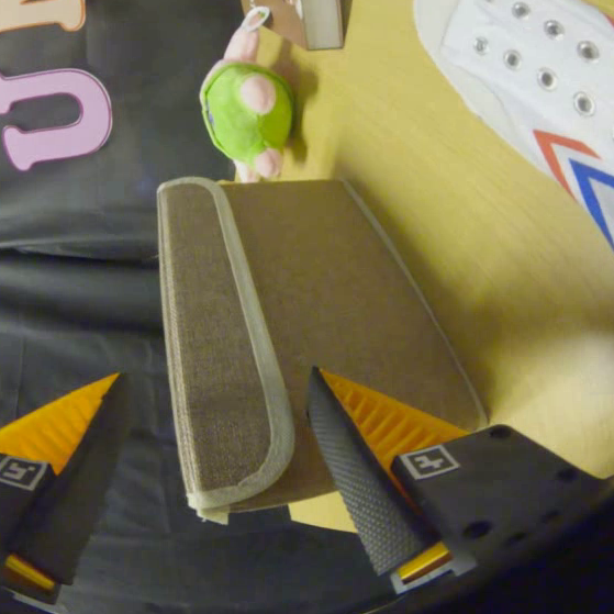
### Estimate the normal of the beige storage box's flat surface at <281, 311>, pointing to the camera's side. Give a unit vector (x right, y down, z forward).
x=0.39, y=-0.53, z=-0.76

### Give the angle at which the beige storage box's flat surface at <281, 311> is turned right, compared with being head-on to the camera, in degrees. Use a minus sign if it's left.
23

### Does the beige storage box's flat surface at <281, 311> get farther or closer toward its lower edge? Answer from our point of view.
closer

